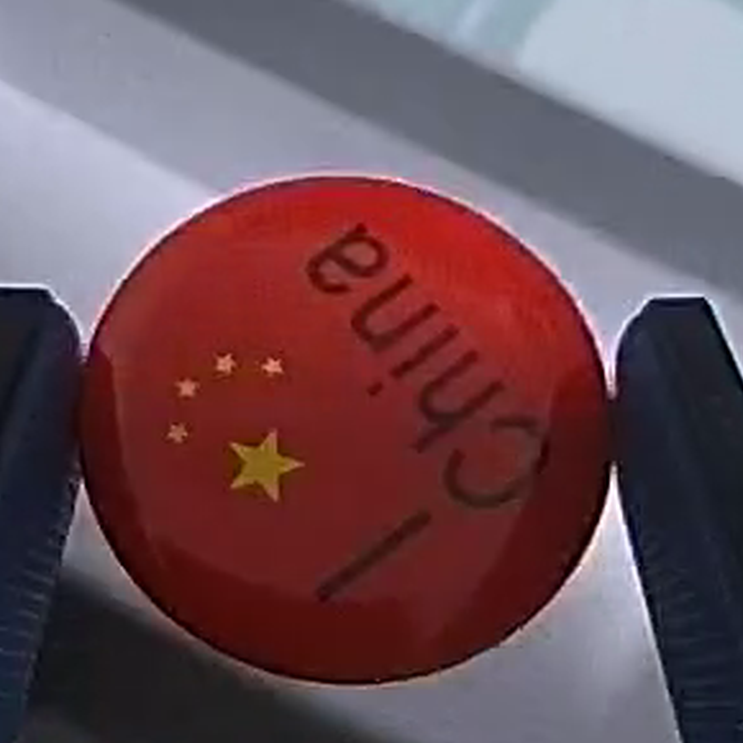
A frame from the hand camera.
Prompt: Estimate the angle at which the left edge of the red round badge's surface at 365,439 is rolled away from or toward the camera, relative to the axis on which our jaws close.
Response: Toward the camera by 4°.

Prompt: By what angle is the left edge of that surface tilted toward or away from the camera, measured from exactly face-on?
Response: Toward the camera by 5°.

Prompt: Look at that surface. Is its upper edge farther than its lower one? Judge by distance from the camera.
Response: Yes.

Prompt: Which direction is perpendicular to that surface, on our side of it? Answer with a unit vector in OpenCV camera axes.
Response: x=0.08, y=-0.29, z=-0.95

